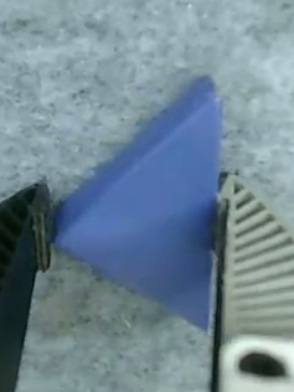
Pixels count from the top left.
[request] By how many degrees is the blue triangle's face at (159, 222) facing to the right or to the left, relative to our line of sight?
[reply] Right by 12 deg.
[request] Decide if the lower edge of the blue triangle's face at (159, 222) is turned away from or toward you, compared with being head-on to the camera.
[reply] Away.
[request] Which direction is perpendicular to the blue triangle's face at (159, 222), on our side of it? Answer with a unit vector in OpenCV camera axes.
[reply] x=0.14, y=0.61, z=-0.78
